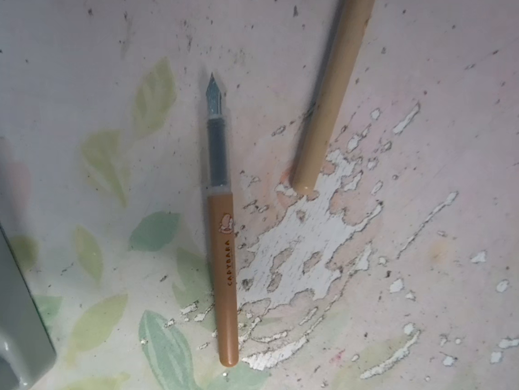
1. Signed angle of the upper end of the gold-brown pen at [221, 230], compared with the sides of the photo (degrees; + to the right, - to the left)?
-3
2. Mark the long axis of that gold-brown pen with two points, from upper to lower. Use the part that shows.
[212, 75] and [229, 366]
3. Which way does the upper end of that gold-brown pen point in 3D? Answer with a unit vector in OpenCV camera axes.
x=-0.06, y=-1.00, z=0.05
